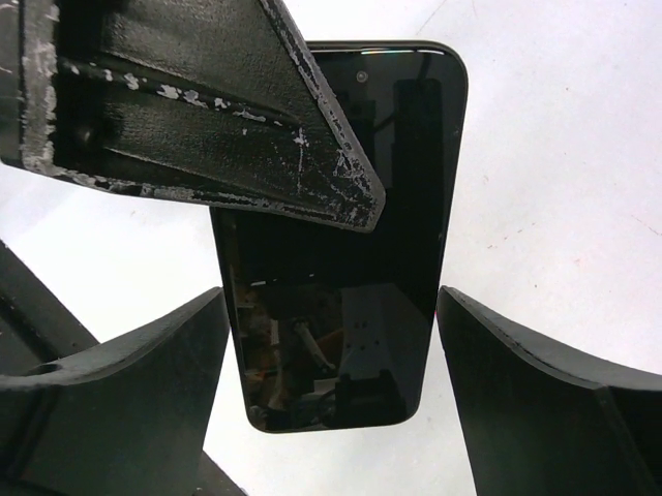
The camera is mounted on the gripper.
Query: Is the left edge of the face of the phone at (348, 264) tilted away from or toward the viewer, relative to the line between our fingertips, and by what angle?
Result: toward by 3°
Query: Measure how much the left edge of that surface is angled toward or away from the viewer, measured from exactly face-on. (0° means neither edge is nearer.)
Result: toward by 5°
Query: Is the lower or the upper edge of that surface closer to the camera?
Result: upper
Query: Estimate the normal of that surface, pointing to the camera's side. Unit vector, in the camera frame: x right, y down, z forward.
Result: x=0.04, y=0.46, z=-0.89
